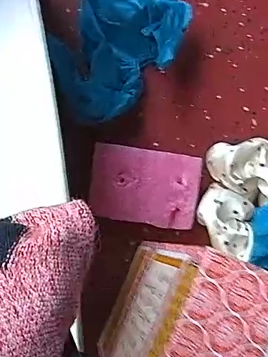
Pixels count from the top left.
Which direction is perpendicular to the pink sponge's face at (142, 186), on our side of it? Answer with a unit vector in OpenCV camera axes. x=0.03, y=-0.08, z=-1.00
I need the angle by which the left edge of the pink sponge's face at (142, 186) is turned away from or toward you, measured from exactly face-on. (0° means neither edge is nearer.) Toward me by 3 deg
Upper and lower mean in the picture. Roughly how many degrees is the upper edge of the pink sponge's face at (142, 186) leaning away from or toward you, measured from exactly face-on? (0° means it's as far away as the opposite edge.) Away from me by 3 deg
